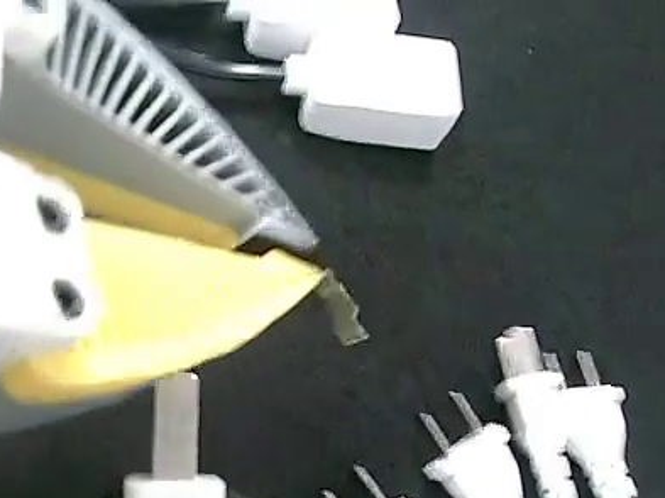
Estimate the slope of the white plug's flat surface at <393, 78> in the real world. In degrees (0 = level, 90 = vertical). 7 deg
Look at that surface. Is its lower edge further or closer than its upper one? Closer
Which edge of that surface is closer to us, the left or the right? Left
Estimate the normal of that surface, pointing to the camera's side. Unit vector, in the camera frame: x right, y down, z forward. [0.26, -0.37, -0.89]
